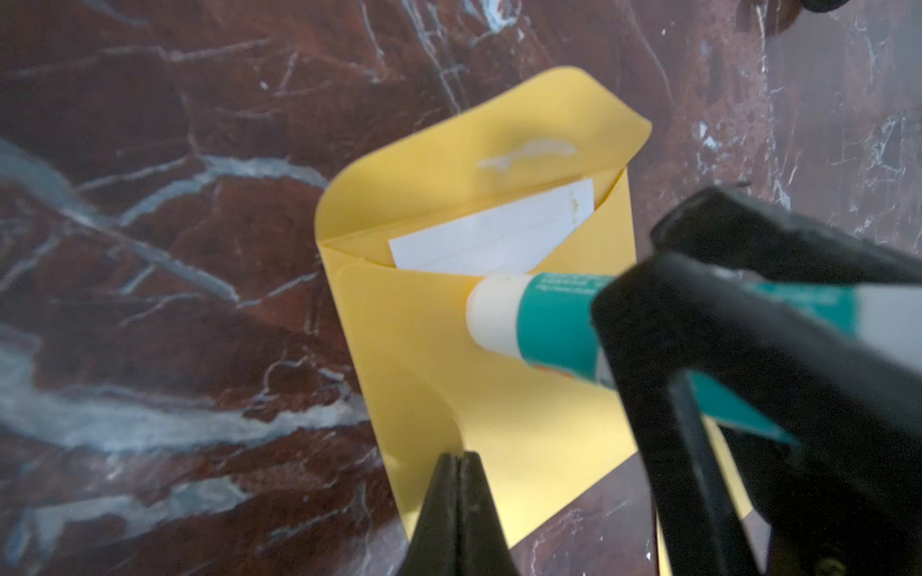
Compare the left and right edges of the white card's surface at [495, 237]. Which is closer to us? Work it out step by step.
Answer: Normal (right, down, forward): x=0.44, y=0.11, z=-0.89
Result: The left edge
